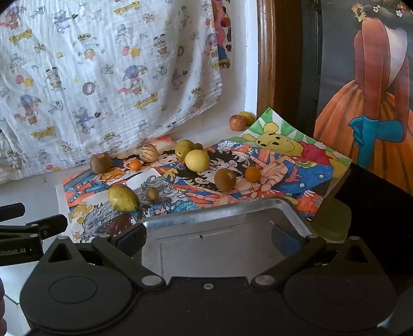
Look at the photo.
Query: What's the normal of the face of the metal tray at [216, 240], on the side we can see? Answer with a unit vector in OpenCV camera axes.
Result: x=-0.06, y=-0.84, z=-0.54
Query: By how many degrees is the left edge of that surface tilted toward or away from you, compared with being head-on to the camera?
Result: Away by 1°
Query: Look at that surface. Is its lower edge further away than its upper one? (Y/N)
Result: N
